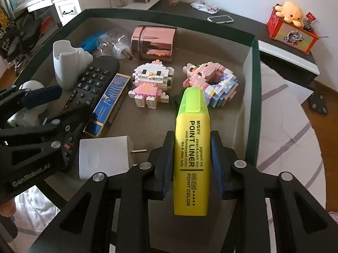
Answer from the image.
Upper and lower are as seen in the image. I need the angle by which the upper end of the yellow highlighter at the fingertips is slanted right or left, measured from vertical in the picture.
2° right

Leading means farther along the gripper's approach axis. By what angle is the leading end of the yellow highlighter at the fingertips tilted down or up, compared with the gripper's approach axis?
44° up

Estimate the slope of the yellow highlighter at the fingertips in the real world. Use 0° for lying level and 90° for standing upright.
3°

